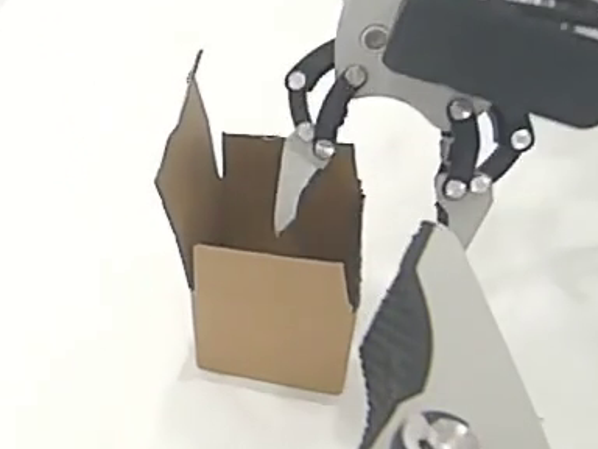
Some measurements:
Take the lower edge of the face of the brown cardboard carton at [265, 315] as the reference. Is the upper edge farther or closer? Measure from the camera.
closer
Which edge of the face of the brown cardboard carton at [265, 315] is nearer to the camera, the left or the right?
right
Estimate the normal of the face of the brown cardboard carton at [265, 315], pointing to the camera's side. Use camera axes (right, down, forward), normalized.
(-0.09, 0.74, -0.67)
